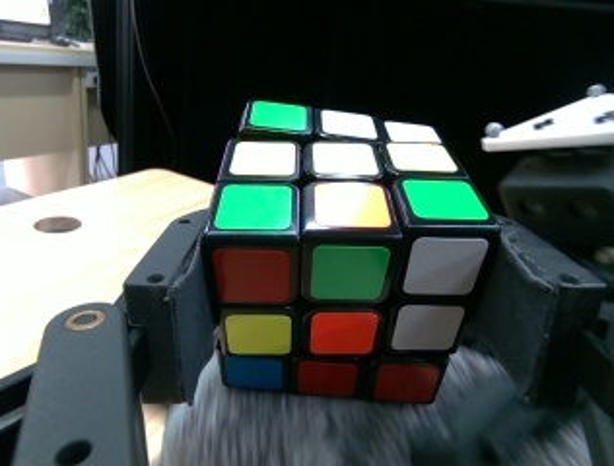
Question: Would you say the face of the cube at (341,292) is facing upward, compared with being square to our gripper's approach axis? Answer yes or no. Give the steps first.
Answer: Normal (right, down, forward): (0.00, 0.56, -0.83)
Fingers: (-0.02, -0.30, 0.95)
Result: no

